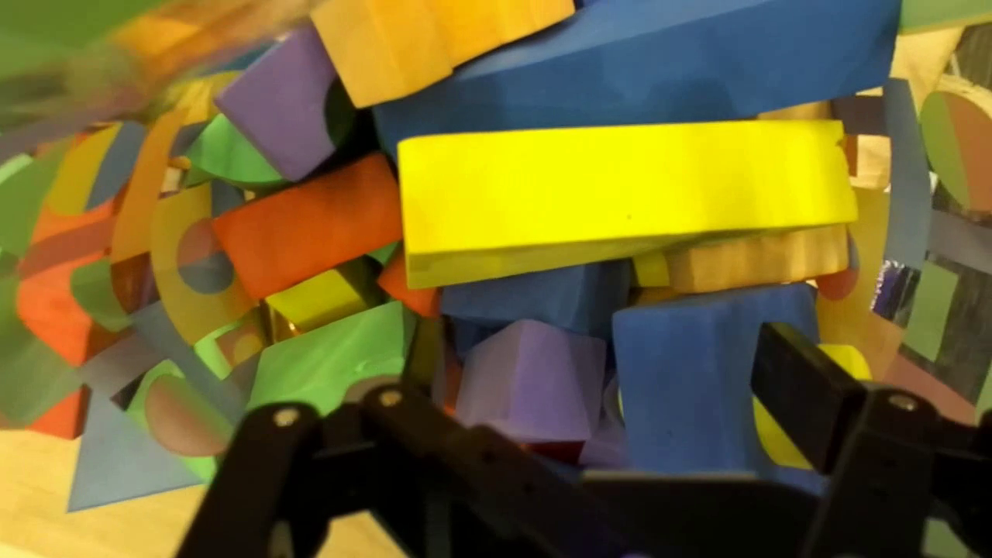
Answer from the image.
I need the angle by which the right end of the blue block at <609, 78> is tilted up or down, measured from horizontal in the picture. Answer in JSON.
{"direction": "up", "degrees": 7}
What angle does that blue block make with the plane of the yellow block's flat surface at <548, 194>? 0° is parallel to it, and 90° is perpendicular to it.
14 degrees
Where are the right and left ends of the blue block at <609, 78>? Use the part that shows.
<896, 43> and <372, 107>
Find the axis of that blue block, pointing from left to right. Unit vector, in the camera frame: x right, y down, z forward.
[0.99, -0.08, -0.12]
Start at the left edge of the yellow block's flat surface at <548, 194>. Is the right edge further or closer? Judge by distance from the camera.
further
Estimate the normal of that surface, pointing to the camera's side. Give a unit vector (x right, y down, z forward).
[0.11, -0.05, -0.99]
